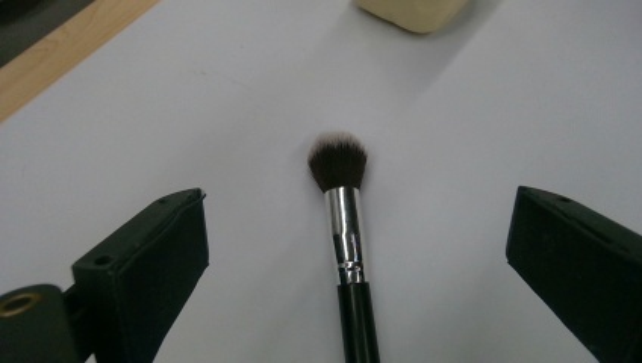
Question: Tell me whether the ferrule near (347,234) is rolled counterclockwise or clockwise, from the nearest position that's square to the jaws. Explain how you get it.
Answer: Ends: upper (340,187); lower (354,283)
Axis, lower to upper (right, down, forward): [-0.12, -0.94, 0.33]
Fingers: [0.00, -0.30, 0.95]
Result: counterclockwise

